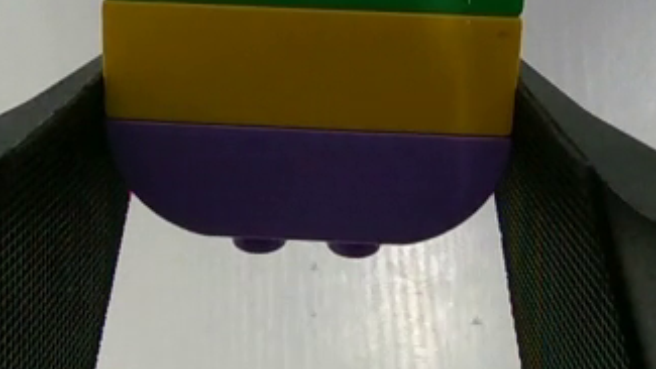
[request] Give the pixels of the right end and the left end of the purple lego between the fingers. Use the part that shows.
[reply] (509, 195) and (101, 177)
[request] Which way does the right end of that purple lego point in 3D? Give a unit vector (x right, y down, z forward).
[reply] [1.00, 0.04, -0.02]
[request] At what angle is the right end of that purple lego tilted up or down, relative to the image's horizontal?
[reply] down by 2°
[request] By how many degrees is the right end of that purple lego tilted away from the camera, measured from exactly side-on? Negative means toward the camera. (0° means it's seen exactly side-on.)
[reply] -3
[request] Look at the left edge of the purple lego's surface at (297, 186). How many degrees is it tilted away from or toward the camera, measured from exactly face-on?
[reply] away from the camera by 5°
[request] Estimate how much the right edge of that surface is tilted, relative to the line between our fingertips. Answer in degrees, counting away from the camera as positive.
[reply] -1
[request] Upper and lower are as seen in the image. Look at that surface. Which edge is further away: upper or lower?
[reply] the lower edge
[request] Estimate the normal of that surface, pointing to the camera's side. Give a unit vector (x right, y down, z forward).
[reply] [-0.04, 0.48, -0.87]
